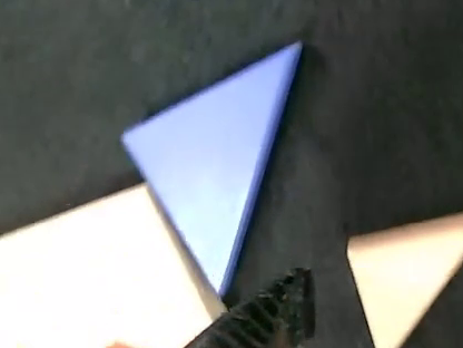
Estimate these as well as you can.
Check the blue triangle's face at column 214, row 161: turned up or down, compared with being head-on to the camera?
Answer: down
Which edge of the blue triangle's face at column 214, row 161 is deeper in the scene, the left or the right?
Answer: left
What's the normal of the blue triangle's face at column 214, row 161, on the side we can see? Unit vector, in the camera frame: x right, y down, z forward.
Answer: x=-0.32, y=0.29, z=-0.90
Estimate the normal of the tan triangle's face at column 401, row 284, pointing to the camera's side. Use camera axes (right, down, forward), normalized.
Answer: x=-0.32, y=0.25, z=-0.91
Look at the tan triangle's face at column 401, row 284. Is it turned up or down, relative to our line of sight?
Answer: down
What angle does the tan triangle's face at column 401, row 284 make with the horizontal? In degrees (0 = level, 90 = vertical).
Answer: 2 degrees
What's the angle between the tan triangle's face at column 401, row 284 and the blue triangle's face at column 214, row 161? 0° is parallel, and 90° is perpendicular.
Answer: 2 degrees
